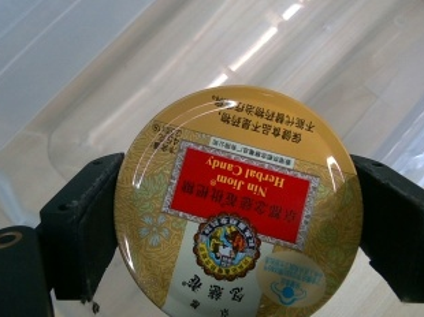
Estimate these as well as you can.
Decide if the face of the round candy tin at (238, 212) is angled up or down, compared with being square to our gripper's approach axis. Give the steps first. Normal (right, down, forward): x=0.02, y=-0.05, z=-1.00
Fingers: x=-0.02, y=-0.33, z=0.94
Result: Up
